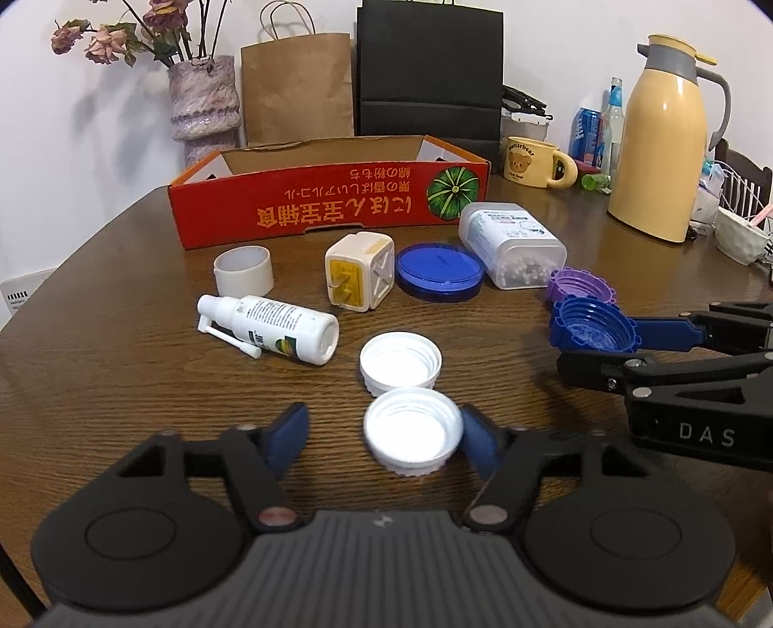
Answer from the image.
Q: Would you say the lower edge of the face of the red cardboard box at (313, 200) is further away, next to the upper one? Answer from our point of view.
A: Yep
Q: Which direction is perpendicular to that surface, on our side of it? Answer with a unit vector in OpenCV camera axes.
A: (0.20, 0.60, -0.77)
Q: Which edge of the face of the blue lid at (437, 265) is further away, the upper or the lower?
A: Upper
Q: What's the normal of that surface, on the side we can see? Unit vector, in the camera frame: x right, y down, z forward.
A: (0.02, -0.77, -0.64)
